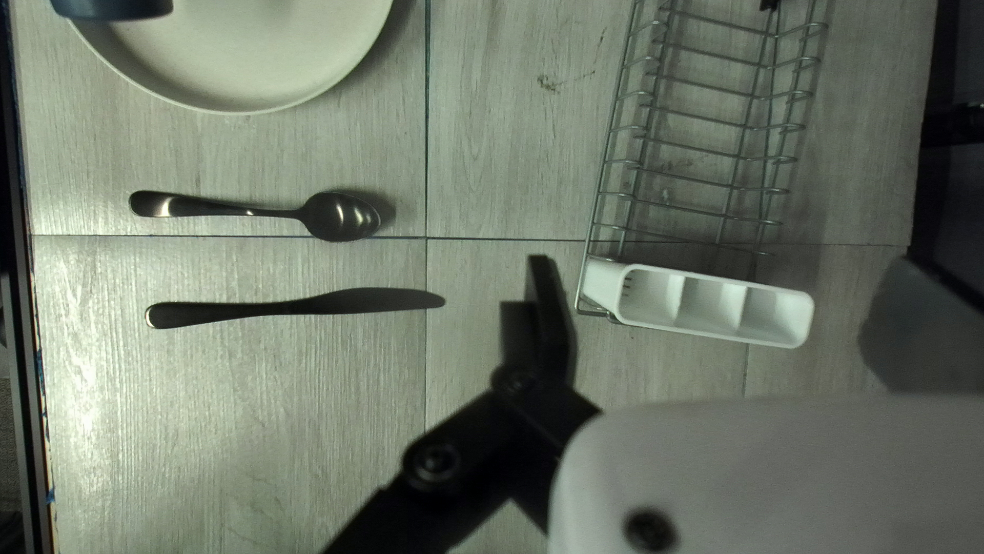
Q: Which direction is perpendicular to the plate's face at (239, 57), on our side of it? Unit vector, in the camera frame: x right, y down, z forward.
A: x=0.15, y=0.16, z=-0.98
